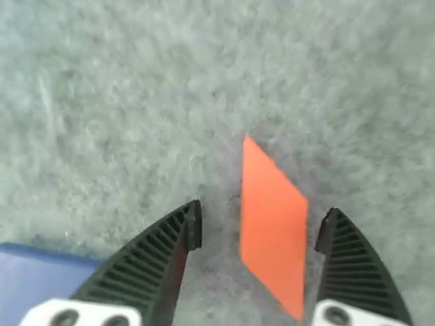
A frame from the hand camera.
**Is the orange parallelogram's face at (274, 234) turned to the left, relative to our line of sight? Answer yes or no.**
no

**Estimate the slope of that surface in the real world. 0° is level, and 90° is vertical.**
3 deg

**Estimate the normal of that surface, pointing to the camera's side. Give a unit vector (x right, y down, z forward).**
x=0.10, y=-0.01, z=-0.99

